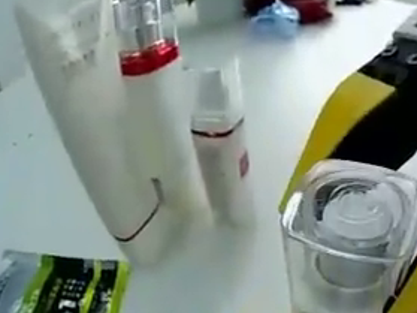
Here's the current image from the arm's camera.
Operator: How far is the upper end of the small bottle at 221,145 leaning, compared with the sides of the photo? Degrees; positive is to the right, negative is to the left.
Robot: -8
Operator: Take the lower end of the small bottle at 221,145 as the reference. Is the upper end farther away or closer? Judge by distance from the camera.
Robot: closer
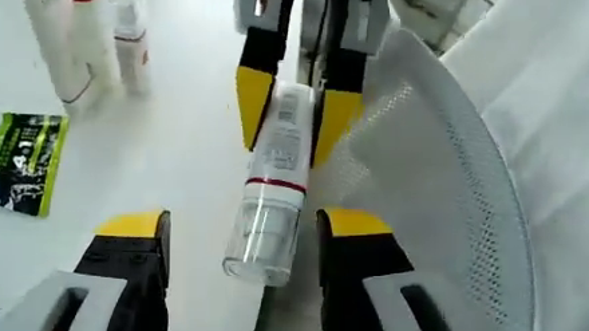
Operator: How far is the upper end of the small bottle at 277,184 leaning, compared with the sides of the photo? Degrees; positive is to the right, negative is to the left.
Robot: 12
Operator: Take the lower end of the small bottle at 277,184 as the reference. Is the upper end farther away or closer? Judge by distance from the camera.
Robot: farther away
